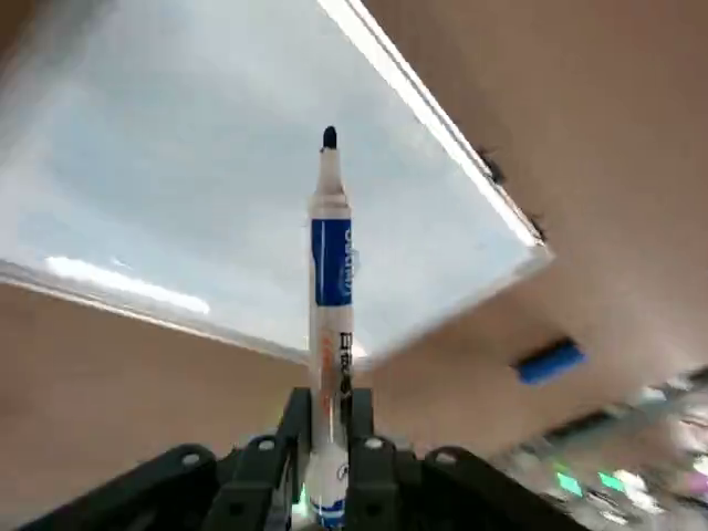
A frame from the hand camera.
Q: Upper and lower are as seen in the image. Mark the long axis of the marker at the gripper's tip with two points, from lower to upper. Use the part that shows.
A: (329, 528) and (329, 126)
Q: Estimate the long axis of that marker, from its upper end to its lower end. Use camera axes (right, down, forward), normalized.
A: [0.00, 1.00, 0.05]
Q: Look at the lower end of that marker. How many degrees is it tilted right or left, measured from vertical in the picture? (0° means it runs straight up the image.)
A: 0°
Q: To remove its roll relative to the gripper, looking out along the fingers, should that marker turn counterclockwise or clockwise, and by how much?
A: 0°
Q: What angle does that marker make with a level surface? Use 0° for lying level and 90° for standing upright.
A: 47°
